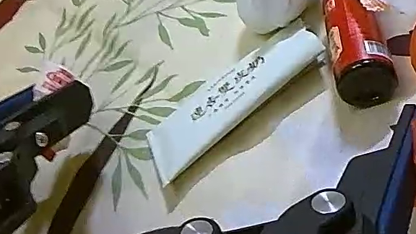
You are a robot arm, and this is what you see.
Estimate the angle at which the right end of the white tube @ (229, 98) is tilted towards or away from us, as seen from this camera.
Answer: Towards us by 7°.
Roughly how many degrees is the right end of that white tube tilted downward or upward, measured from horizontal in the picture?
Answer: Upward by 38°.
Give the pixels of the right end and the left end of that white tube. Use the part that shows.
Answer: (315, 32) and (147, 166)
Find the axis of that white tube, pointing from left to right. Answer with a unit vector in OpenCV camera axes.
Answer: (0.78, -0.60, -0.18)
